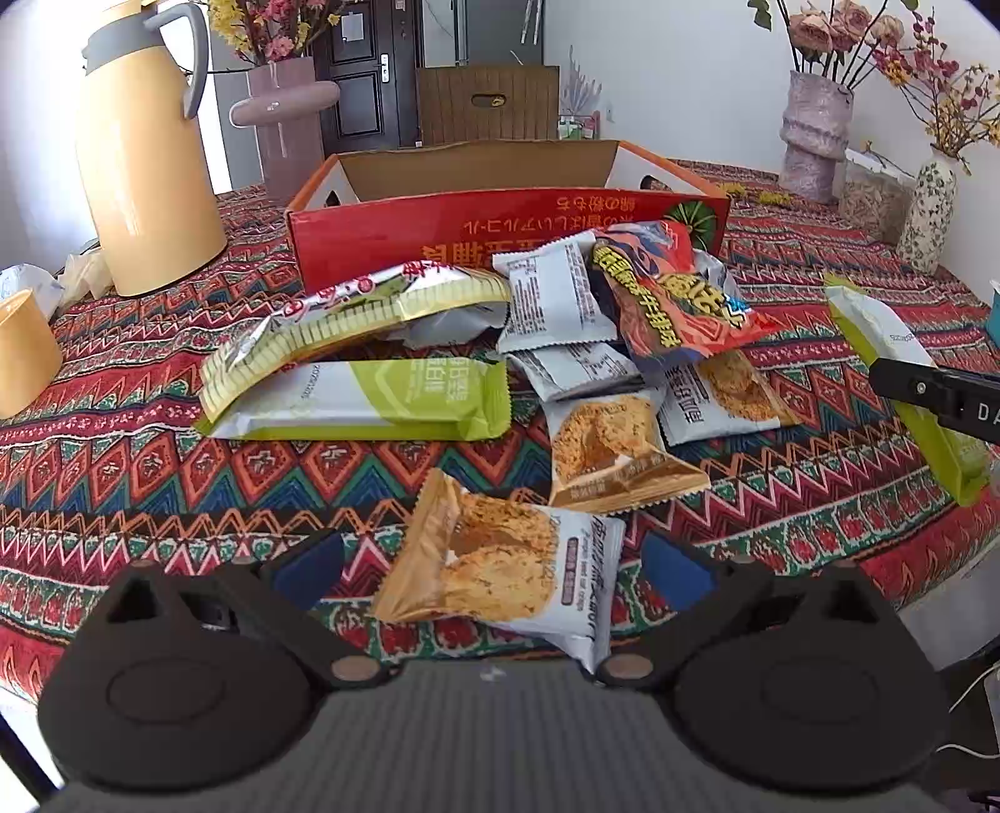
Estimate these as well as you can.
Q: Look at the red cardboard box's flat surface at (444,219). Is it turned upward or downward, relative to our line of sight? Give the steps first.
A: Normal (right, down, forward): [0.17, 0.68, -0.72]
Result: Downward.
